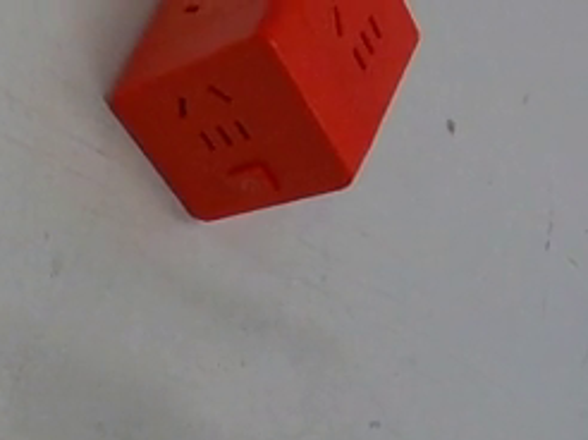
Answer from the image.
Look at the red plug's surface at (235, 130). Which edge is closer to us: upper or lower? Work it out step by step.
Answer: Normal (right, down, forward): [-0.30, 0.70, -0.65]
Result: upper
